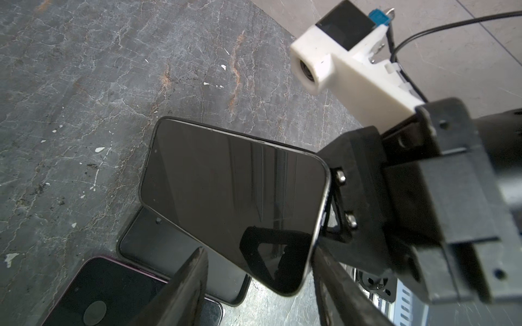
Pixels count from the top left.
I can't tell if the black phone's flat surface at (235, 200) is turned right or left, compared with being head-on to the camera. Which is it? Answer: Left.
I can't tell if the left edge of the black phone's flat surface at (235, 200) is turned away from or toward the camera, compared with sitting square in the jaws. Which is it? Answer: Away.
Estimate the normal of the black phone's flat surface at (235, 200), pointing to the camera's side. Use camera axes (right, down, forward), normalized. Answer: x=-0.40, y=-0.08, z=-0.91
